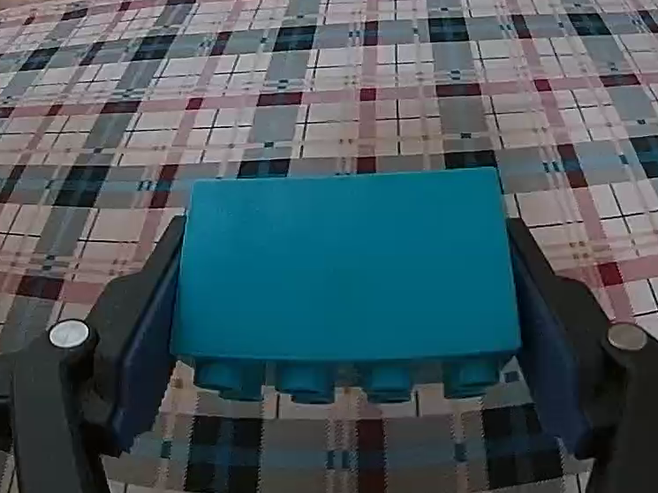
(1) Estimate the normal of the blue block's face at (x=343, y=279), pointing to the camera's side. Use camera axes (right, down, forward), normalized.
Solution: (-0.10, -0.40, -0.91)
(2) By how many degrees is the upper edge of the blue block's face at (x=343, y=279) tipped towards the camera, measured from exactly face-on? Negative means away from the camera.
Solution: -20
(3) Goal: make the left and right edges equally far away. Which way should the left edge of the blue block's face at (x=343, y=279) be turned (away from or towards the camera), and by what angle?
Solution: Turn it 5 degrees towards the camera
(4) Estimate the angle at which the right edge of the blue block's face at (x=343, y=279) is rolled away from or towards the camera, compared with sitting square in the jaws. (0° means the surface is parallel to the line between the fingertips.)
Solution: 5 degrees towards the camera
